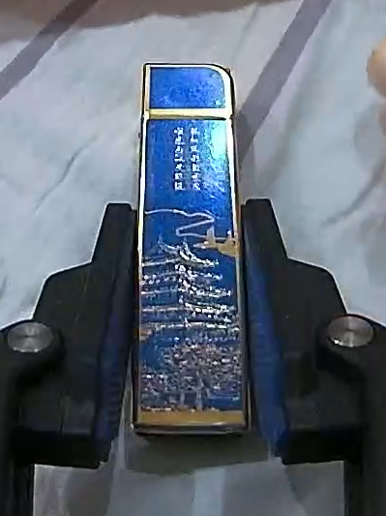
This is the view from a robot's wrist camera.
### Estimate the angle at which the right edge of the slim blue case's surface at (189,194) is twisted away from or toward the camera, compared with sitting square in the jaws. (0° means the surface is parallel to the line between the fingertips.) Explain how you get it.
Normal (right, down, forward): x=-0.04, y=-0.40, z=-0.92
Line between the fingertips: x=1.00, y=0.00, z=0.03
Result: 4° toward the camera

